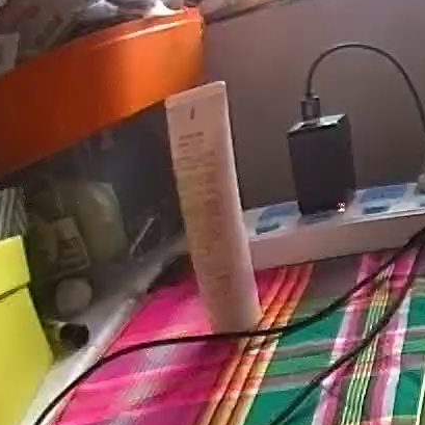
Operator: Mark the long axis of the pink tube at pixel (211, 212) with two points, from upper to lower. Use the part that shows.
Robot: (193, 88) and (239, 335)
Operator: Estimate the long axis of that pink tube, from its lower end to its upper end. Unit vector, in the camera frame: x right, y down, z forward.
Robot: x=-0.25, y=-0.95, z=-0.16
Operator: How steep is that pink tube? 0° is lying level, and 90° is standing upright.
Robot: 85 deg
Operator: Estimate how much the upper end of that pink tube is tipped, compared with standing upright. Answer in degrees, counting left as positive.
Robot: -2
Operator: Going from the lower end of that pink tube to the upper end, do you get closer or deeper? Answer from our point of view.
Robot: closer
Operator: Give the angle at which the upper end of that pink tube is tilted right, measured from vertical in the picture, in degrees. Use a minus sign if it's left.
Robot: -11
